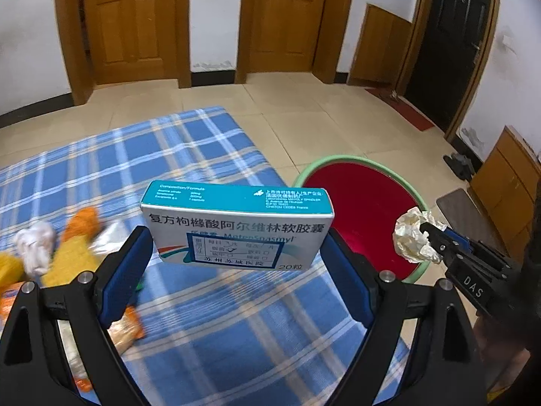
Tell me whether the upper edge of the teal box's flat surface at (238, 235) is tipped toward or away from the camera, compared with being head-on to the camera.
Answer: toward
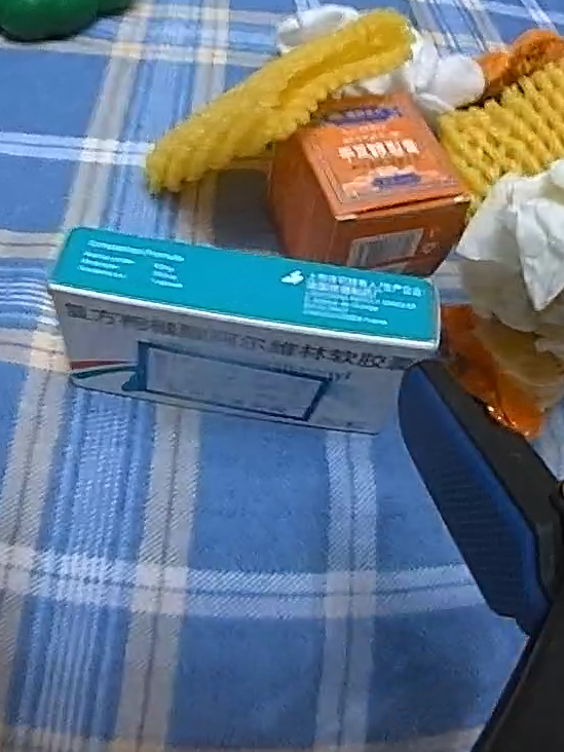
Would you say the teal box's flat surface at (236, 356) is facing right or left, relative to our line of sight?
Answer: left
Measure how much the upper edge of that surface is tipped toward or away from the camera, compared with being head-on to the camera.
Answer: toward by 59°
